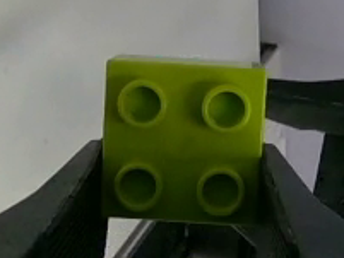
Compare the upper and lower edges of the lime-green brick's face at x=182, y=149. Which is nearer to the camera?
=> the upper edge
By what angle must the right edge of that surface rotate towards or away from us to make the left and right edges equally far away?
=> turn it 2 deg away from us
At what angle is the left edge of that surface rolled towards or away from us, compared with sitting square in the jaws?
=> 0 deg
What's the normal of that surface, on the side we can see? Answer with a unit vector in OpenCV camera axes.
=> [-0.05, 0.11, -0.99]
